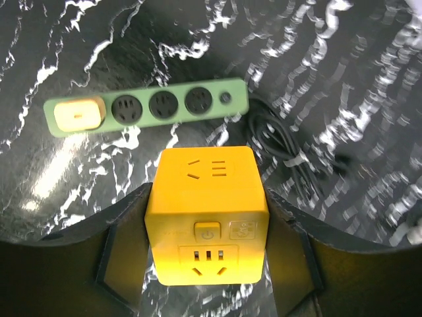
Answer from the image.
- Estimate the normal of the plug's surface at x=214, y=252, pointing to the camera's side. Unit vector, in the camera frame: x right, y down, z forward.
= (0.01, 0.49, -0.87)
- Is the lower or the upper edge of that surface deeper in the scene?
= Lower
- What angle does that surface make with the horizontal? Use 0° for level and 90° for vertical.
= 21°
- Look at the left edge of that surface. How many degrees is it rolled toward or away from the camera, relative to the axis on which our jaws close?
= Toward by 1°
